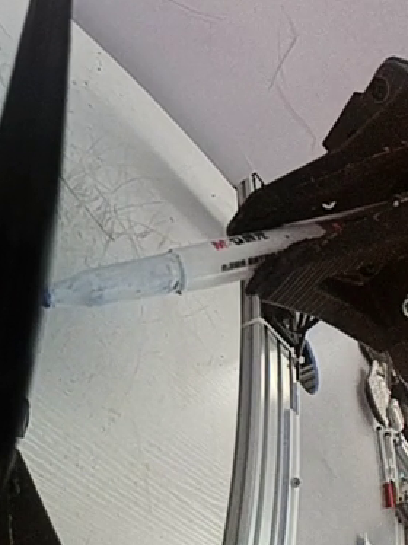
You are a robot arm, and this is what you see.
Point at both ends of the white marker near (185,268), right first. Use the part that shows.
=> (325,229) and (44,301)
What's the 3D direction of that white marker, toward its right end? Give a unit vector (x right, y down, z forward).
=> [0.87, -0.22, 0.44]
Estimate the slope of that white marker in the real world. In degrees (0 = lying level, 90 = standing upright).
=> 37°
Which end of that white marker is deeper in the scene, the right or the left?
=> right
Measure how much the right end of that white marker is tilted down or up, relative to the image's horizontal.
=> up by 14°
